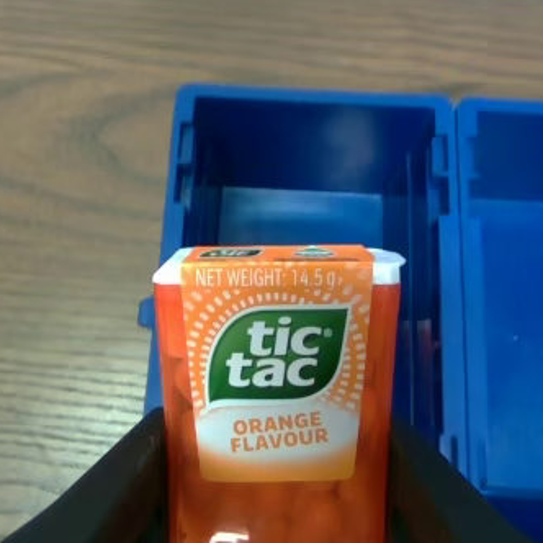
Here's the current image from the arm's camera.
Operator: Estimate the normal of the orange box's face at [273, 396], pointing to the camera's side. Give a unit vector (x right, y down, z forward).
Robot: x=-0.02, y=0.20, z=-0.98
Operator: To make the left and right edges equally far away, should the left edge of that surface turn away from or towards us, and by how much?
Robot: turn it towards us by 1 degree
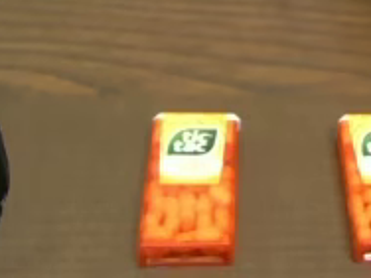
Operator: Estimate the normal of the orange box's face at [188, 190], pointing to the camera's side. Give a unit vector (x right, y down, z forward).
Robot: x=-0.06, y=-0.54, z=-0.84
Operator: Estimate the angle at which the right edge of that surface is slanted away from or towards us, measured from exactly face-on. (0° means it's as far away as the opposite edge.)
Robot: towards by 4 degrees
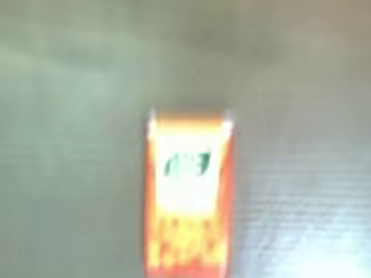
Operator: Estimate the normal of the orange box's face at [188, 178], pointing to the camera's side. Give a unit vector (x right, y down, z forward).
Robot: x=-0.13, y=0.05, z=-0.99
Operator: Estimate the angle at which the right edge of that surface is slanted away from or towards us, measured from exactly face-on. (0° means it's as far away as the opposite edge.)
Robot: towards by 7 degrees
